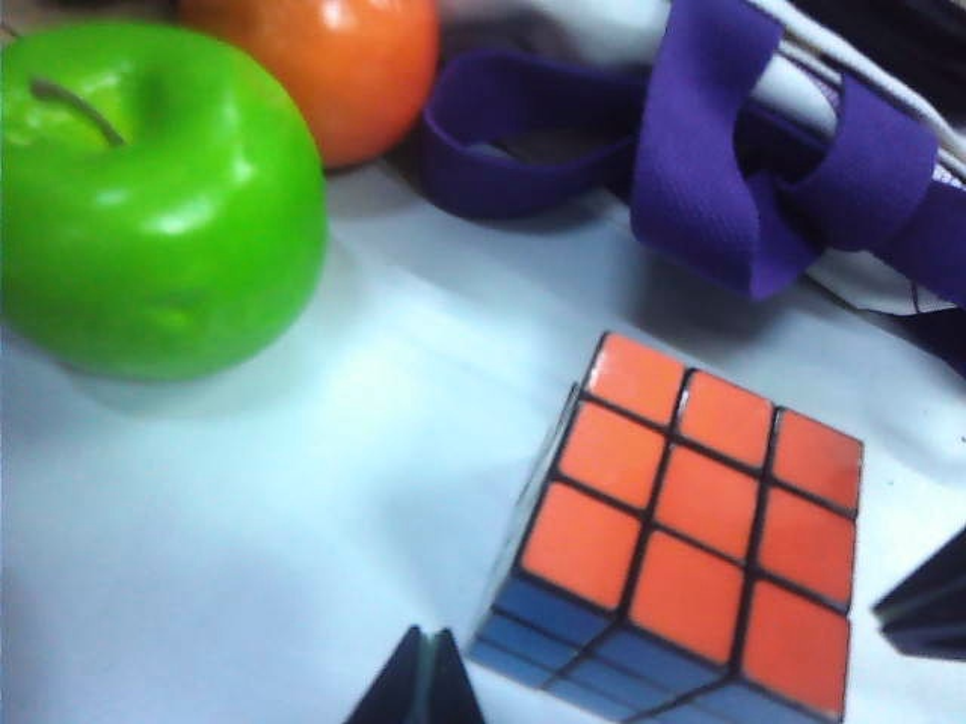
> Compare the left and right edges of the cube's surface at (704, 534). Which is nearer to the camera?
Left.
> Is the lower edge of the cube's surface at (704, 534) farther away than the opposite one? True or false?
False.
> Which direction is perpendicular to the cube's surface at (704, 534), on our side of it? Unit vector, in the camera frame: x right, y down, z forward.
(0.15, -0.54, -0.83)
